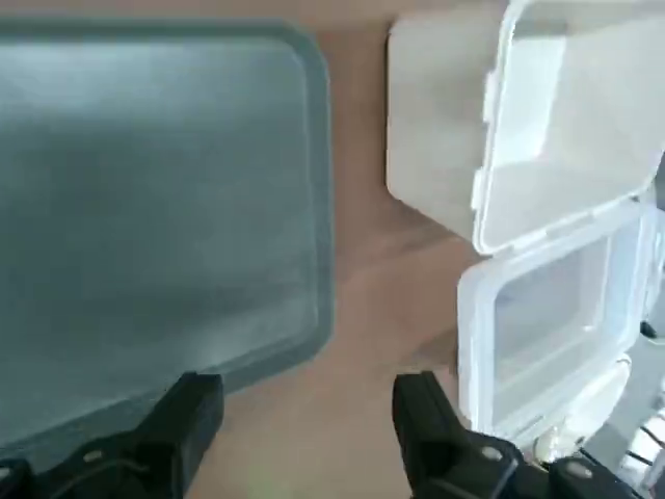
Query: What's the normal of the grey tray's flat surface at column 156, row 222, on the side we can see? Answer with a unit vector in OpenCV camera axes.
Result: x=0.52, y=0.38, z=-0.77
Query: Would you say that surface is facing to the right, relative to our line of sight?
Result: Yes.
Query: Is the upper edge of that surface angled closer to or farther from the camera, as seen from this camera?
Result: Closer.
